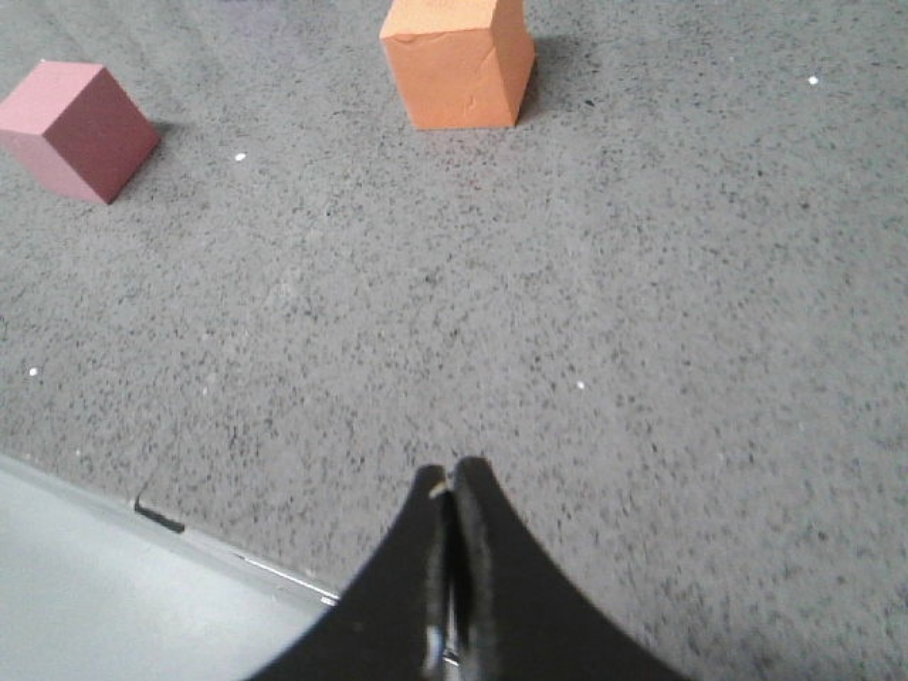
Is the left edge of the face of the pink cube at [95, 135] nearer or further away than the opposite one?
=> nearer
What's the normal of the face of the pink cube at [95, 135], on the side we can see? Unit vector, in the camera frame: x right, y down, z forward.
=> (0.87, 0.26, -0.41)
